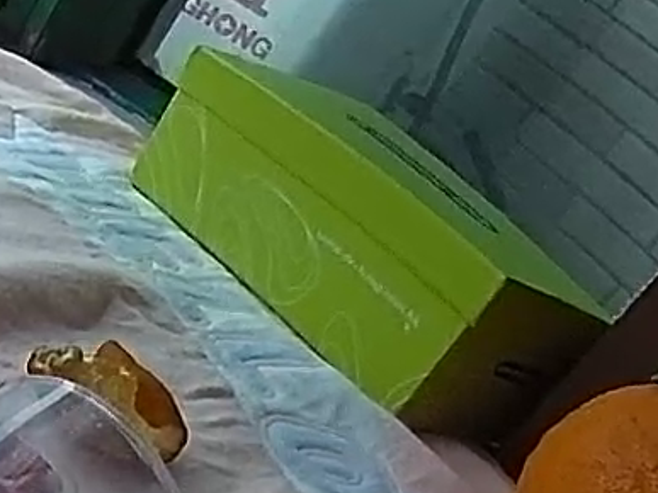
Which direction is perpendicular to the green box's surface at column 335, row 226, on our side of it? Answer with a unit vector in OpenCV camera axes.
[-0.57, -0.17, -0.80]
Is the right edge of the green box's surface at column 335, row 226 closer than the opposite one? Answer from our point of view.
Yep
